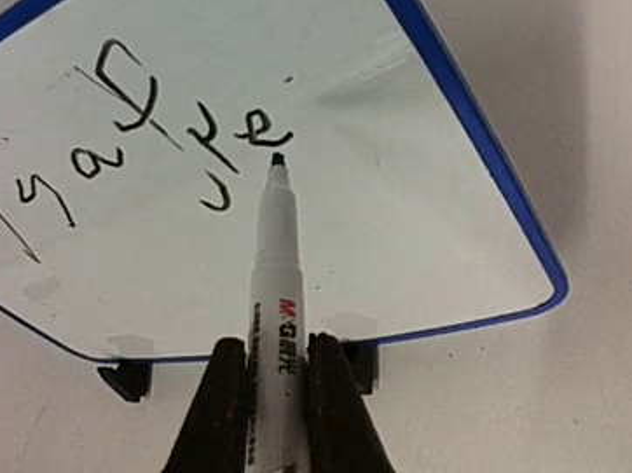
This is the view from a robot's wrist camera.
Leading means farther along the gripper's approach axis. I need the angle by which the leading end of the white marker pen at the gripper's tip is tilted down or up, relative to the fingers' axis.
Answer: 5° down.
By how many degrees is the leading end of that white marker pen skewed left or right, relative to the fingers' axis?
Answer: 0°.
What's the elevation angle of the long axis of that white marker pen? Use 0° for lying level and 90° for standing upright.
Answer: 27°.
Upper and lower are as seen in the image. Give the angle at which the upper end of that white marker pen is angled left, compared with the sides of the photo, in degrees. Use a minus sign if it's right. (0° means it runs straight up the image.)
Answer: 0
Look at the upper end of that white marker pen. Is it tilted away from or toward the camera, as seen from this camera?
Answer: Away from the camera.
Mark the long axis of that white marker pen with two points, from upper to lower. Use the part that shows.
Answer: (x=278, y=154) and (x=276, y=472)
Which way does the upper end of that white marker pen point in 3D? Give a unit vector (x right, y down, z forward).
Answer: (-0.05, -0.61, 0.79)
